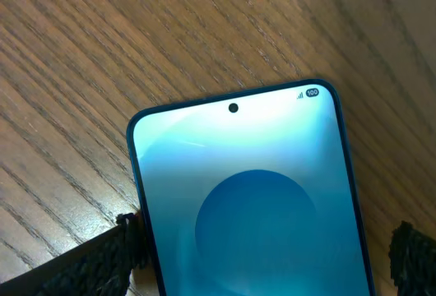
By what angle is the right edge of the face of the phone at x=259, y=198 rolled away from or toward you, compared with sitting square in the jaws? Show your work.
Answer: Normal (right, down, forward): [-0.10, 0.00, -1.00]
Line between the fingertips: [0.98, 0.01, -0.17]
Result: away by 4°
